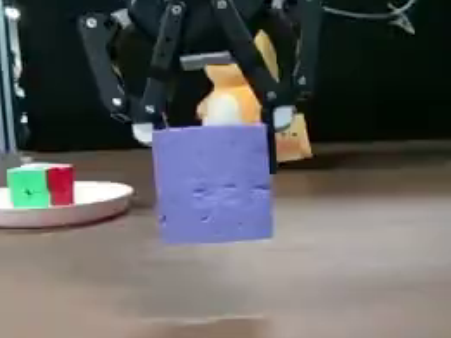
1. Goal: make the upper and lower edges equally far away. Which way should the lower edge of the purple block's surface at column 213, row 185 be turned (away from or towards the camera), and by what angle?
Turn it 9° towards the camera.
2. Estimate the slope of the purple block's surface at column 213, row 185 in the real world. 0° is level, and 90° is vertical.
90°.
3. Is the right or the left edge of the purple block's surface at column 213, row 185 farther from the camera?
Left.
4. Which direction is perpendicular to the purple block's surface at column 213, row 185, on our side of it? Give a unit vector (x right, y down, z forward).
[-0.17, 0.13, -0.98]
